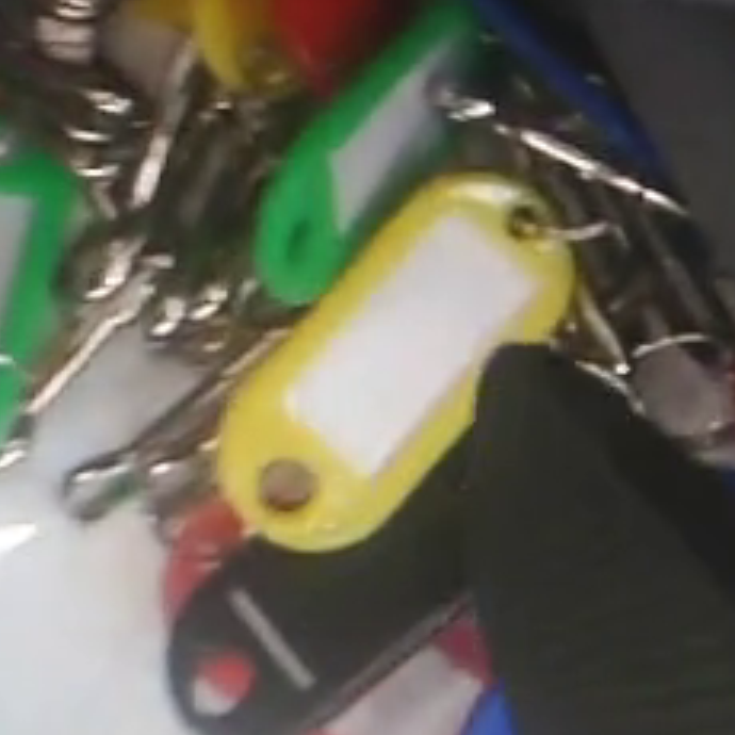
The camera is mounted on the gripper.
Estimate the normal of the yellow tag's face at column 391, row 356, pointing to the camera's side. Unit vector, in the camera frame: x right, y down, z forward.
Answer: (0.15, 0.00, -0.99)
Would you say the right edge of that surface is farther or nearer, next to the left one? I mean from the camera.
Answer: Farther.
